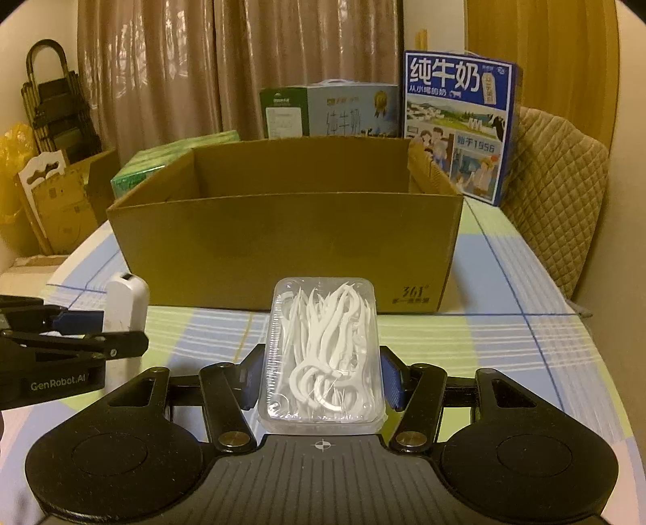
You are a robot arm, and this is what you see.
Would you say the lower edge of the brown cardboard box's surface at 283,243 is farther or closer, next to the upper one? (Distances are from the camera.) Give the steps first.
Normal (right, down, forward): x=-0.07, y=0.60, z=-0.80
Result: farther
